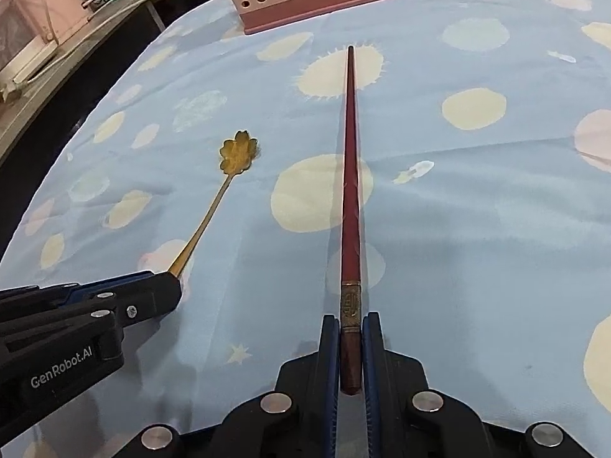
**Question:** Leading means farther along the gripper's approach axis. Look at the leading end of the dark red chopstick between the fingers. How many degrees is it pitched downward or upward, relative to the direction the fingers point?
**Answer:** Up by 35°

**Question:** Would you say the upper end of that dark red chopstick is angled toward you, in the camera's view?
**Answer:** No

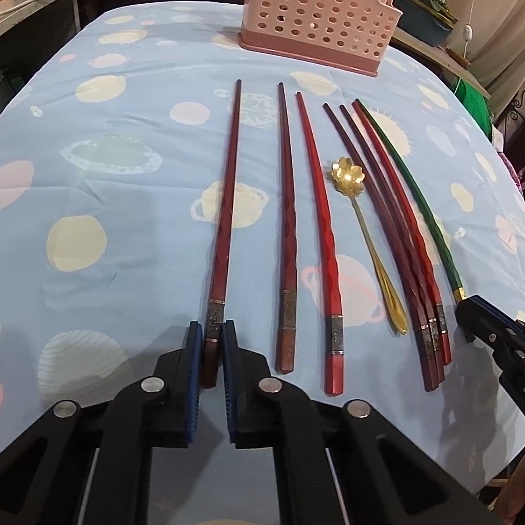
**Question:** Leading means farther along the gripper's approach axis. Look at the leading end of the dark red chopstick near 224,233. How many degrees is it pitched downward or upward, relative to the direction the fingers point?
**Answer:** Up by 48°

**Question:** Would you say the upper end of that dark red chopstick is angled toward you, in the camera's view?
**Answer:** No

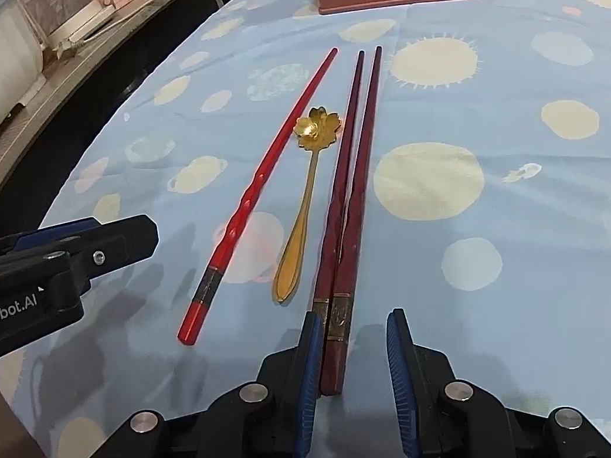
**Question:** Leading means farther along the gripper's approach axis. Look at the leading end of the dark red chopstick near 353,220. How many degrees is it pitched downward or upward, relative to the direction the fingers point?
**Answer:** Up by 41°

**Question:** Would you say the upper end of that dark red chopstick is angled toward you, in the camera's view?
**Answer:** No

